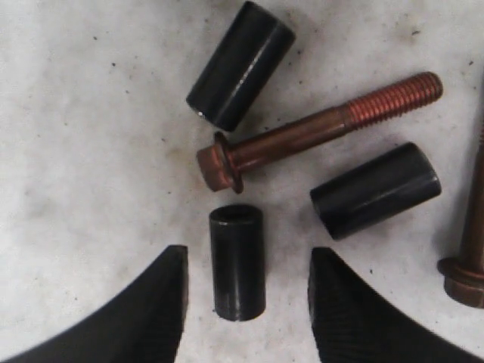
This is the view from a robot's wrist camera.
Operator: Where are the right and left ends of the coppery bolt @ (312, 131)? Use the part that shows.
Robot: (440, 80) and (202, 174)
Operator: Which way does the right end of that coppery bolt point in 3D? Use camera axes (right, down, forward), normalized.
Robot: (0.93, -0.36, -0.12)
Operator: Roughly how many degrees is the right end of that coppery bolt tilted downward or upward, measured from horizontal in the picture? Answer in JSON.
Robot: {"direction": "up", "degrees": 21}
